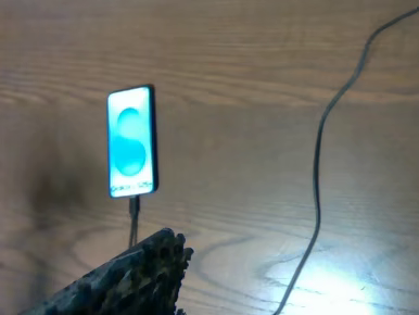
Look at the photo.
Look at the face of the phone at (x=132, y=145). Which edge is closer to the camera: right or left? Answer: Right.
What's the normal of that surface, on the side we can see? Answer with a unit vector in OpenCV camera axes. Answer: (-0.52, -0.03, -0.85)
